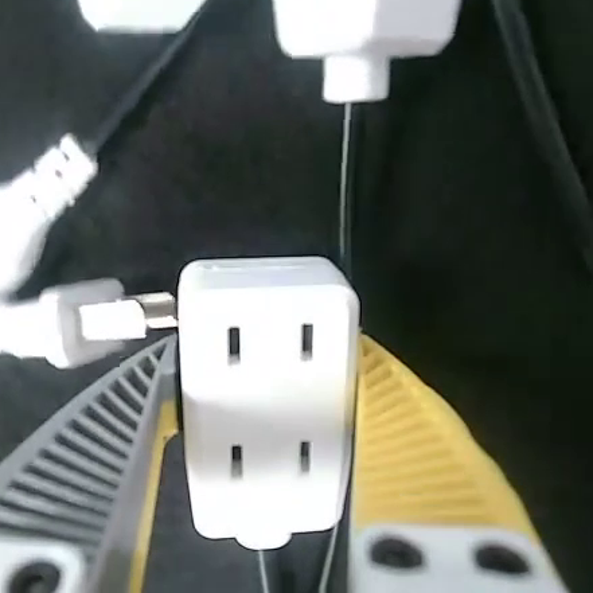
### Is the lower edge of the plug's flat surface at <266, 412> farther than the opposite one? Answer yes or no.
yes

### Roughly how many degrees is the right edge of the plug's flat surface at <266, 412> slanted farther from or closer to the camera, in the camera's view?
farther by 3 degrees

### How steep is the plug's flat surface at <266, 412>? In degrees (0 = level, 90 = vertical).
13 degrees

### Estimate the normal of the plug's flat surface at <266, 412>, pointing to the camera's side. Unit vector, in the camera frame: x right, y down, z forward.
[0.09, 0.30, -0.95]

